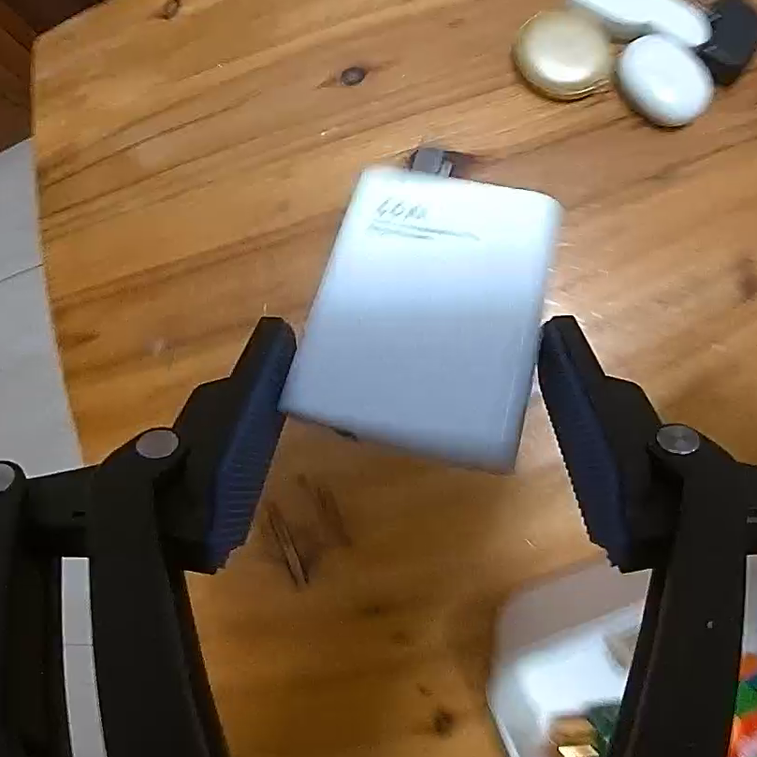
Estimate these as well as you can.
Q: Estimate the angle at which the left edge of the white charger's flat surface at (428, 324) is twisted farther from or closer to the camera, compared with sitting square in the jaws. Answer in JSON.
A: {"direction": "farther", "degrees": 4}
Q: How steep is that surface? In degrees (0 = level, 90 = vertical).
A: 6°.
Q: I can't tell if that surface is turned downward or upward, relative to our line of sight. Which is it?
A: Up.
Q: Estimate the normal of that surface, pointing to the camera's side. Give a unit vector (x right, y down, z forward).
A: (-0.12, -0.11, -0.99)
